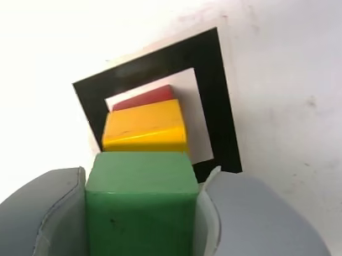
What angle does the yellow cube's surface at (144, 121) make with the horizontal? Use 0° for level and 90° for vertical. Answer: 89°
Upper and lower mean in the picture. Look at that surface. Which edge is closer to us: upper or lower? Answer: The lower edge
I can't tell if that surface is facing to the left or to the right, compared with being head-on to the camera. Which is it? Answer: To the left
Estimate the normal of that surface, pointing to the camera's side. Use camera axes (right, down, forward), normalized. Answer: (-0.09, -0.93, -0.37)
